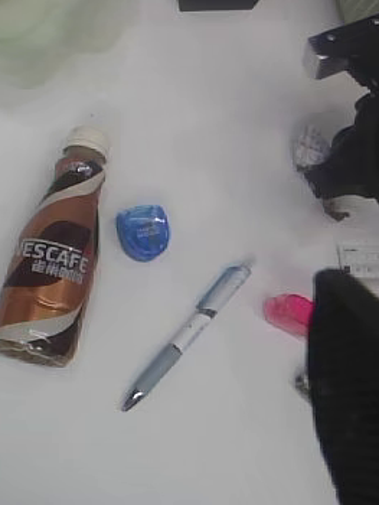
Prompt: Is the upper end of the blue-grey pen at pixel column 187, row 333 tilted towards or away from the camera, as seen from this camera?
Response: away

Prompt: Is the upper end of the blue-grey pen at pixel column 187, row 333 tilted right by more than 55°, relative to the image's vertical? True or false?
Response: false

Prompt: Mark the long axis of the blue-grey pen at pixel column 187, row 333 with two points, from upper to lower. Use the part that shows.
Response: column 248, row 260 and column 123, row 411

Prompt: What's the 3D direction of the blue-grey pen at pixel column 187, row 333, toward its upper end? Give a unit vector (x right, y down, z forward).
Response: (0.62, -0.69, 0.36)

